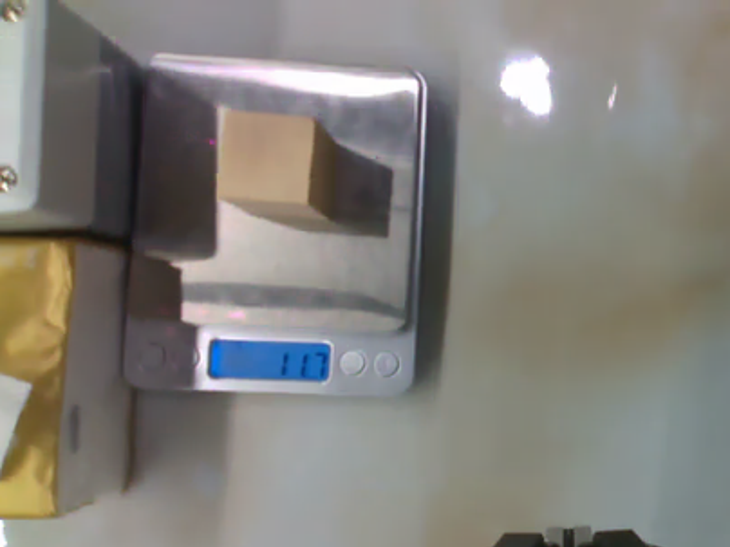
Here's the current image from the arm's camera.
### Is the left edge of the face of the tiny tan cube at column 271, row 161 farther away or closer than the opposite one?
farther away

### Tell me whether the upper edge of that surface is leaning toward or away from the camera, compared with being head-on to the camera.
away

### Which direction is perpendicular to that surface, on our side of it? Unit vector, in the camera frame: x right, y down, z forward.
[-0.21, -0.11, -0.97]

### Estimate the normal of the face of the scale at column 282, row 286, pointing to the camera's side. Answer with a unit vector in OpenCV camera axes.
[-0.18, -0.11, -0.98]

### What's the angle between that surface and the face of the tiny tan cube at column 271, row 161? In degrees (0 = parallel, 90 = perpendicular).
2 degrees

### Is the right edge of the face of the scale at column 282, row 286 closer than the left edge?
yes

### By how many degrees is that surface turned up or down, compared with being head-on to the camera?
up by 5 degrees

